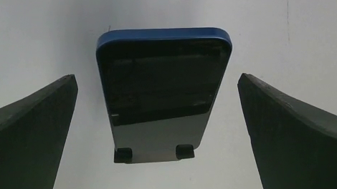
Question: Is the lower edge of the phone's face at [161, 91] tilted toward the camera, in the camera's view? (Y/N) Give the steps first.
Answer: Normal (right, down, forward): (0.08, 0.85, -0.52)
Result: N

